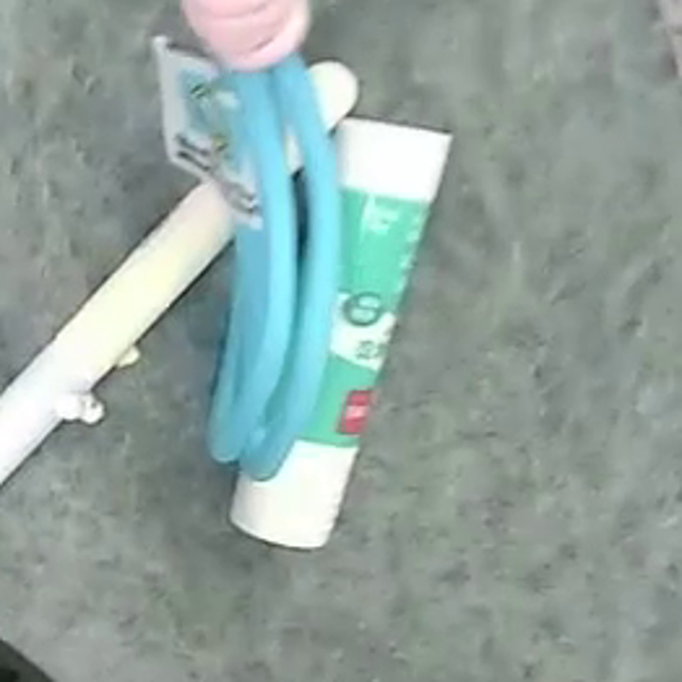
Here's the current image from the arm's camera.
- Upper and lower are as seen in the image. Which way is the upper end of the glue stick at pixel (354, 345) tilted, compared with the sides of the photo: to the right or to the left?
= right
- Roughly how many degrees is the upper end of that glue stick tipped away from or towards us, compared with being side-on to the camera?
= 3 degrees towards
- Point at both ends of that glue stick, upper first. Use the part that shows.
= (412, 127) and (299, 551)
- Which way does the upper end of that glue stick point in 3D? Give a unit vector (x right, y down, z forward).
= [0.23, -0.97, -0.06]
